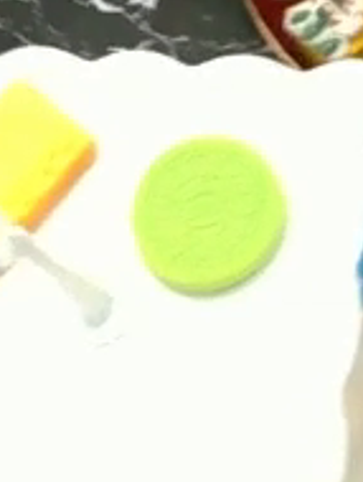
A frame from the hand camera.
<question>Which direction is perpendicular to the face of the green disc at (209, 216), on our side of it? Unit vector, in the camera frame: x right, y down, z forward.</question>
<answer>(-0.27, -0.31, -0.91)</answer>
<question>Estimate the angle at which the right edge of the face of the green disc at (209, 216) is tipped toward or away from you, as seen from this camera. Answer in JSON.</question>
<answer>{"direction": "toward", "degrees": 15}</answer>
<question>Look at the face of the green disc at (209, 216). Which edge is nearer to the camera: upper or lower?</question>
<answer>The lower edge.</answer>
